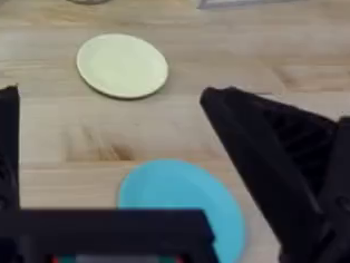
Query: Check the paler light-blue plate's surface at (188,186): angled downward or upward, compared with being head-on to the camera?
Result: Up.
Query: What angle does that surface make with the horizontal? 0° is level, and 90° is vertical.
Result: 2 deg.
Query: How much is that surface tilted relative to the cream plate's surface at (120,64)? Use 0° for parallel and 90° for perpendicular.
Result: 0 deg.
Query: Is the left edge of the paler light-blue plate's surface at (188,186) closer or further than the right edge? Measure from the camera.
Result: Closer.
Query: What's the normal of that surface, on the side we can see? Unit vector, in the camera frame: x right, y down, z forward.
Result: [0.24, -0.57, -0.78]
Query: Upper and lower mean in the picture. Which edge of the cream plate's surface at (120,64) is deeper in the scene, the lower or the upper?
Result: Upper.
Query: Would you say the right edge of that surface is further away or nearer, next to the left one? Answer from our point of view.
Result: Further away.
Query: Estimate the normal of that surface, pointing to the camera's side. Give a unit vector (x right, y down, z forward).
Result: [0.24, -0.57, -0.79]
